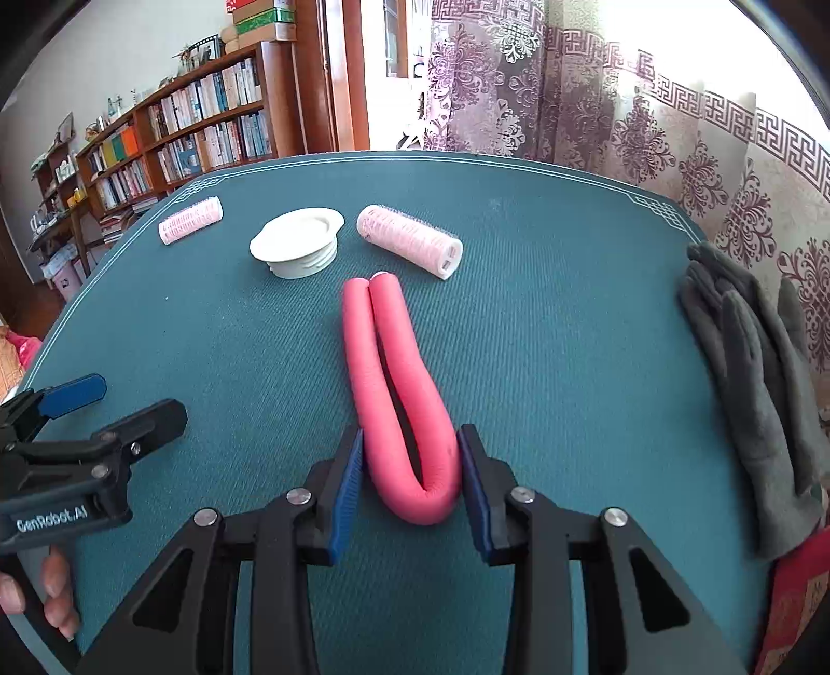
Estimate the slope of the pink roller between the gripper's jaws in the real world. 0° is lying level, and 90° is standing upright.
2 deg.
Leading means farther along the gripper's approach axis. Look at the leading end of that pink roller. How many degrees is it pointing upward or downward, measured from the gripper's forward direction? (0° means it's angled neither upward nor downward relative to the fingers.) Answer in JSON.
{"direction": "up", "degrees": 39}
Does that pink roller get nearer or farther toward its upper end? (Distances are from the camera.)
Farther.
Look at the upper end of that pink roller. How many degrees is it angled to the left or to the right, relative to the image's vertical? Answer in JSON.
{"direction": "left", "degrees": 15}
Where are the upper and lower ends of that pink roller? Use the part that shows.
(364, 275) and (431, 524)
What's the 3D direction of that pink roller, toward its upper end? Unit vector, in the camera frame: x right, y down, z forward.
x=-0.26, y=-0.76, z=0.60
